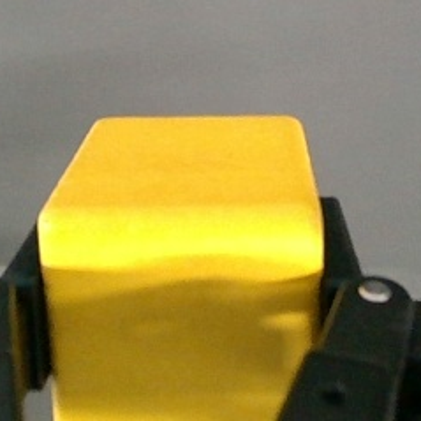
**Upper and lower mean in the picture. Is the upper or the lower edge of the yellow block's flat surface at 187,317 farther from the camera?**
lower

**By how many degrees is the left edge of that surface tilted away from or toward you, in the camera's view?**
away by 2°

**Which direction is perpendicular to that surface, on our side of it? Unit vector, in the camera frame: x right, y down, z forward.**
(-0.01, 0.46, -0.89)

